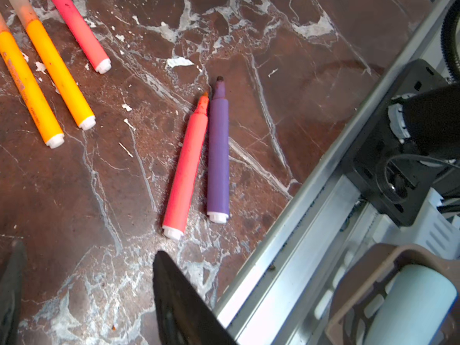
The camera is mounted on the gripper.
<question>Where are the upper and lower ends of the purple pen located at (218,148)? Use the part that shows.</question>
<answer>(219,76) and (218,223)</answer>
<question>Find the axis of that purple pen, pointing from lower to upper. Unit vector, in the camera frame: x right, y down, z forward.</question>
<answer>[0.03, -0.97, 0.25]</answer>
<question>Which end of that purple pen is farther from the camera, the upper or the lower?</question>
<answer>Upper.</answer>
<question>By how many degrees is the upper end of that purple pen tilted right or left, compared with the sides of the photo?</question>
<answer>0 deg.</answer>
